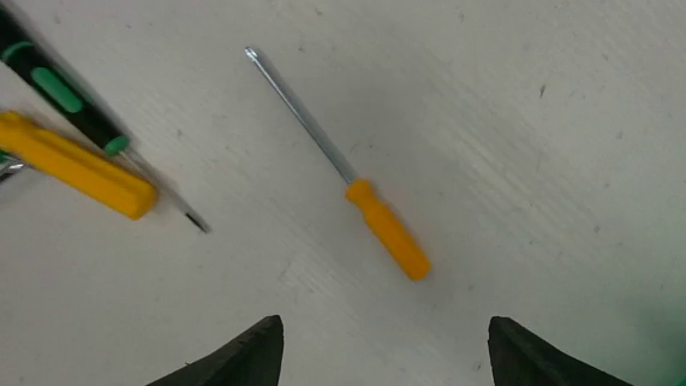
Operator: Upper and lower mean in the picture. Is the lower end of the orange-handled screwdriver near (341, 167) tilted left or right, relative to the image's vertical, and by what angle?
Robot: Right by 37°.
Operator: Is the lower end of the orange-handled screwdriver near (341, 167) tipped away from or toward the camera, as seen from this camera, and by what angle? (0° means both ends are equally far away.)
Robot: Toward the camera by 4°.
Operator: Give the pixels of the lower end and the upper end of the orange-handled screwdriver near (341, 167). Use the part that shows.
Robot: (424, 276) and (249, 46)
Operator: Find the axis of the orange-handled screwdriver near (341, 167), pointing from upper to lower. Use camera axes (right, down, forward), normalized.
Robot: x=0.61, y=0.79, z=-0.02
